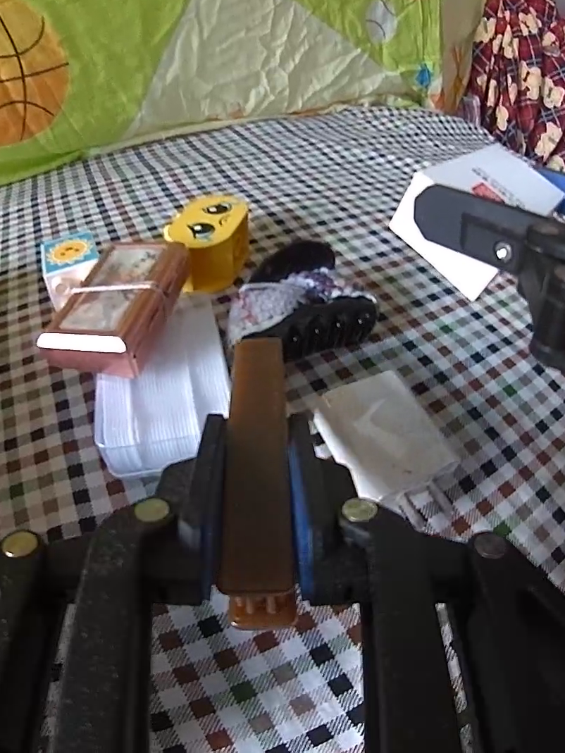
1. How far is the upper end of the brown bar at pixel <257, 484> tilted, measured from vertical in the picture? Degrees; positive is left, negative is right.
-1
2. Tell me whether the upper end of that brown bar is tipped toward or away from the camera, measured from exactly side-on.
away from the camera
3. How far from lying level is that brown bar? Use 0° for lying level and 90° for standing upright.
7 deg
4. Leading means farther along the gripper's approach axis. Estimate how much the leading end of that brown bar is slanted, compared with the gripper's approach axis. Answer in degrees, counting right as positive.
1
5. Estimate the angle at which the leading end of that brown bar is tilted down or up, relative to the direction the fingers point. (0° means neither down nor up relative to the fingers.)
up by 19 deg
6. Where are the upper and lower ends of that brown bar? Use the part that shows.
<258, 338> and <255, 628>
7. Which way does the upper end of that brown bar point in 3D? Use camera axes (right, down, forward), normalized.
x=-0.04, y=-0.67, z=0.74
